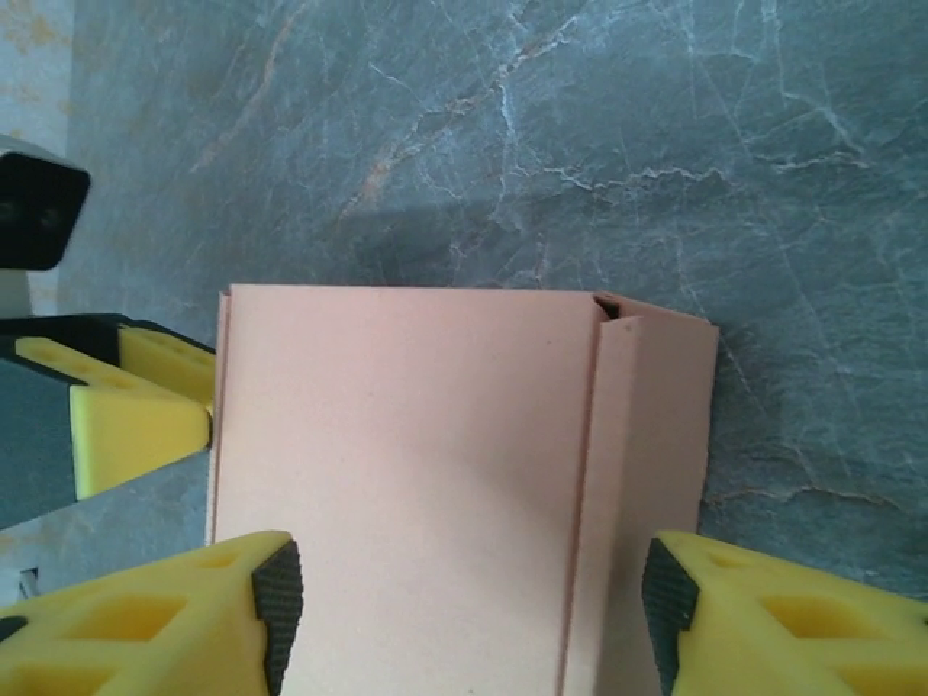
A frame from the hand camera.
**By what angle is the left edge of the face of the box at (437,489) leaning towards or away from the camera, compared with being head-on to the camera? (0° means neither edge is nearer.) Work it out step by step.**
Normal (right, down, forward): x=-0.67, y=-0.03, z=-0.74
Result: 45° away

